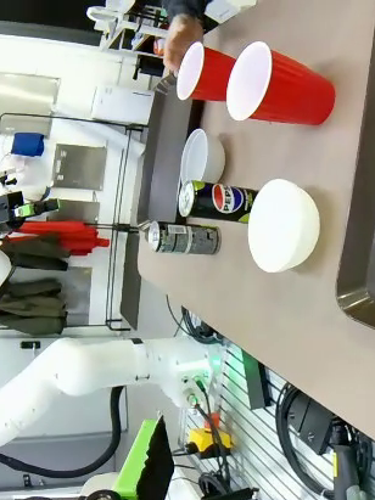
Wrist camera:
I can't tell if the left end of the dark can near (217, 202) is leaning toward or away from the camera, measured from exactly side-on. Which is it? toward
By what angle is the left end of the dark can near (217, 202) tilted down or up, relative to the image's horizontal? 7 deg up
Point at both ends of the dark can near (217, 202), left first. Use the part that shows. (178, 197) and (255, 206)
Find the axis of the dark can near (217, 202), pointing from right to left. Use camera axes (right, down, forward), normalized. (-0.95, -0.06, -0.29)
